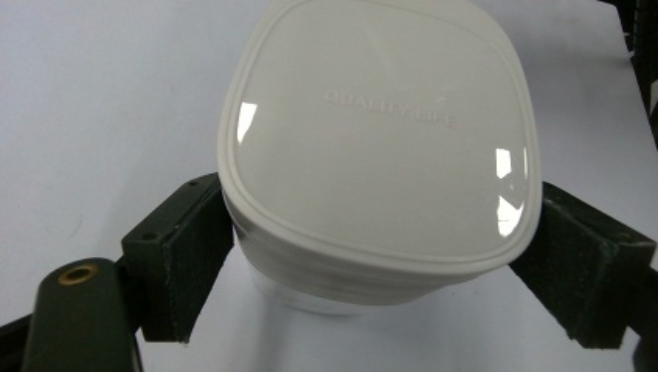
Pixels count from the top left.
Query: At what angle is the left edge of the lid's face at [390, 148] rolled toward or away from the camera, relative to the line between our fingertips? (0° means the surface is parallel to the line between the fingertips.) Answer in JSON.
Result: {"direction": "toward", "degrees": 7}
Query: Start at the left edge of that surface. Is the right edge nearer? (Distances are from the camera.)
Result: No
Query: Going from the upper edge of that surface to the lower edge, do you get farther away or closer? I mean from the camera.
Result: Closer
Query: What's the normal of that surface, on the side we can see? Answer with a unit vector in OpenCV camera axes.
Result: x=0.13, y=-0.39, z=-0.91
